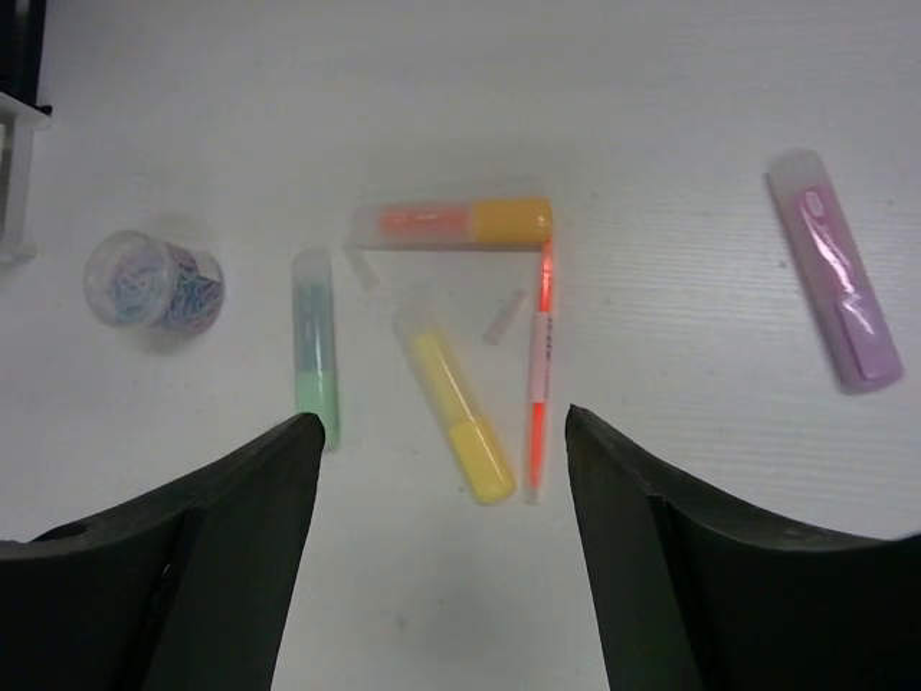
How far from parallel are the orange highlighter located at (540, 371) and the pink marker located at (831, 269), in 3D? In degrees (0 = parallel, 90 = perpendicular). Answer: 18 deg.
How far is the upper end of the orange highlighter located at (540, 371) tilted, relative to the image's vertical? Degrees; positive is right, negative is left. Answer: 3
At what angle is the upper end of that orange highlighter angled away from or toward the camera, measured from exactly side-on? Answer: Away from the camera by 3 deg.
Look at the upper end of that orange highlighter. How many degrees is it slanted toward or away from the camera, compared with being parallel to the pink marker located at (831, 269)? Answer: Toward the camera by 6 deg.
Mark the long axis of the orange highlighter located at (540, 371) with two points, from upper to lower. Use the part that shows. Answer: (548, 242) and (532, 502)
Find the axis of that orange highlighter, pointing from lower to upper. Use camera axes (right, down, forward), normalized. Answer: [0.07, -0.99, 0.08]
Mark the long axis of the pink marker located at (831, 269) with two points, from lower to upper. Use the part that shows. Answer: (877, 389) and (787, 152)
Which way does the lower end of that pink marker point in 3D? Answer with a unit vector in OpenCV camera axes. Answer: [0.21, 0.95, -0.22]
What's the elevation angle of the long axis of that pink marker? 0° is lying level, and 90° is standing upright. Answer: 3 deg.
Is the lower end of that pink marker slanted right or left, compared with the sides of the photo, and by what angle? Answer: Right by 21 deg.
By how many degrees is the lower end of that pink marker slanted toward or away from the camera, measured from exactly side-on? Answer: Toward the camera by 10 deg.
